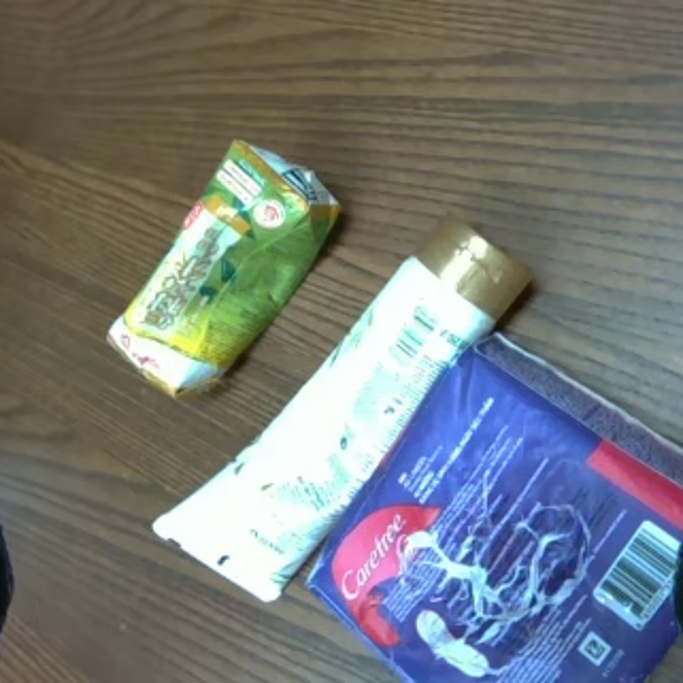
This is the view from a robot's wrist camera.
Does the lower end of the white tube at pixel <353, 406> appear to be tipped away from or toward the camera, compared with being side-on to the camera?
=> away
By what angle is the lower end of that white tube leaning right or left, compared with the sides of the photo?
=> 39 degrees left
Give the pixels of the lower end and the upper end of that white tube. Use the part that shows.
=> <209, 584> and <487, 239>
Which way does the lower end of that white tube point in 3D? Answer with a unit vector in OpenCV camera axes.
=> (-0.59, 0.76, 0.26)
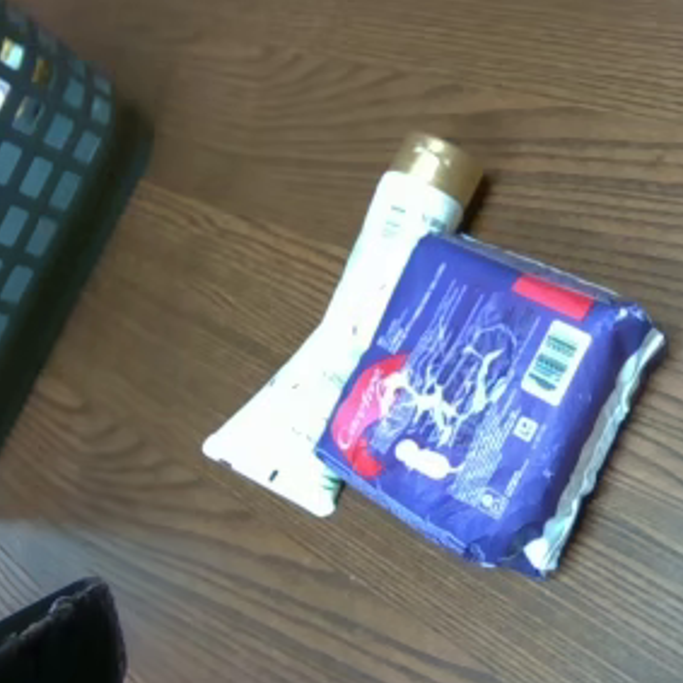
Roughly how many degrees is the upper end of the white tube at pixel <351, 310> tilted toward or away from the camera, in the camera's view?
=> 8 degrees toward
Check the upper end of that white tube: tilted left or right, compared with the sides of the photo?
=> right
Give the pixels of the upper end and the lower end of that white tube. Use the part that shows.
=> <451, 146> and <249, 480>
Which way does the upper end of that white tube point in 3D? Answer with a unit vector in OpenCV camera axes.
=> (0.50, -0.85, -0.16)
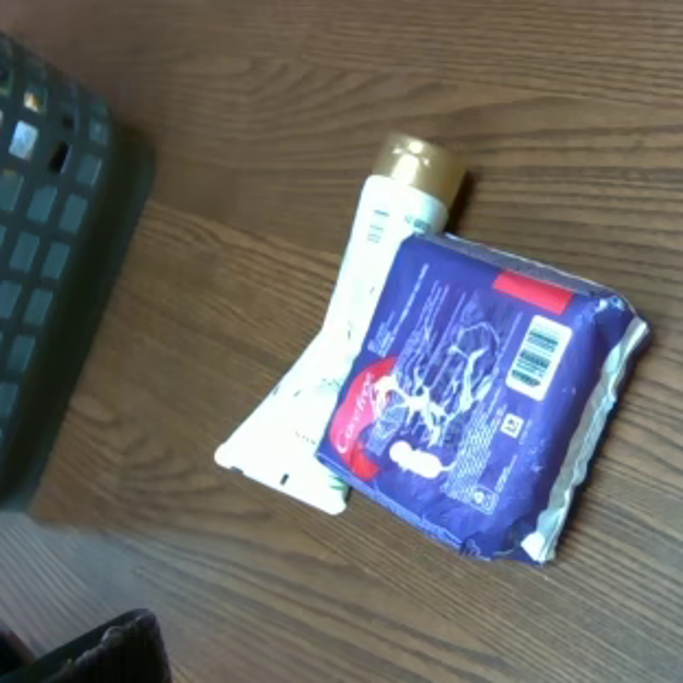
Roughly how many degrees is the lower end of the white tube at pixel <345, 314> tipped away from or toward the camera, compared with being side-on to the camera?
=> 9 degrees away
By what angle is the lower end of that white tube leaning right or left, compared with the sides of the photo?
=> 26 degrees left
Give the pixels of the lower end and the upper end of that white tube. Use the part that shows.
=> <263, 487> and <428, 142>
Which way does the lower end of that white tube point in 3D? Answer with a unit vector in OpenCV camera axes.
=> (-0.42, 0.89, 0.18)
